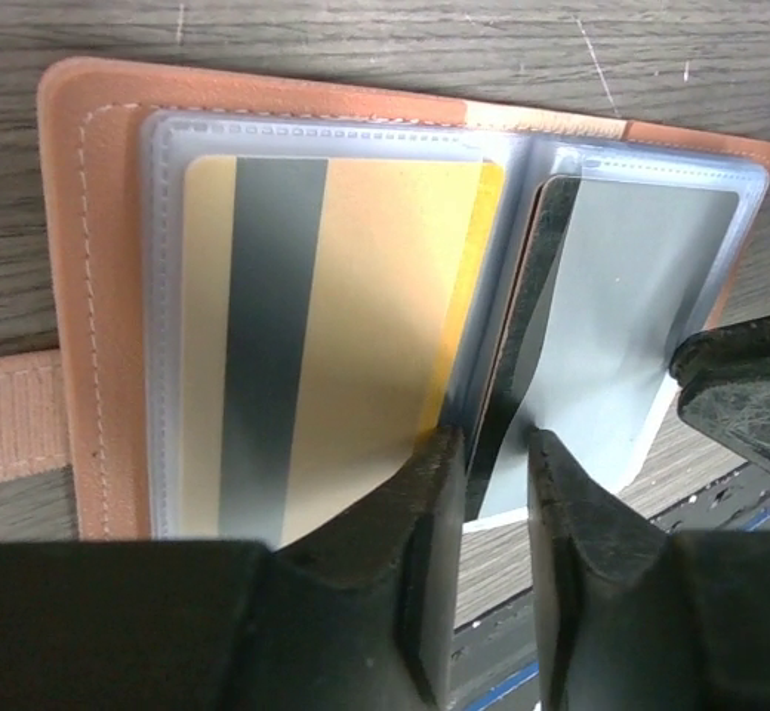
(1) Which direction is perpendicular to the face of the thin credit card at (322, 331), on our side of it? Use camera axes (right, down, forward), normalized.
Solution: [0.46, 0.52, -0.72]
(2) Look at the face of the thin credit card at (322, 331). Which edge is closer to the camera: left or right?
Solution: left
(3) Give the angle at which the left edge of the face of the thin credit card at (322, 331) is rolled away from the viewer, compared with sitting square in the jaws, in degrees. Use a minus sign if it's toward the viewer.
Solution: -36
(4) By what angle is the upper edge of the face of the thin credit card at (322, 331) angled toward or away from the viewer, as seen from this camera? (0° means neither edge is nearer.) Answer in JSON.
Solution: {"direction": "toward", "degrees": 32}
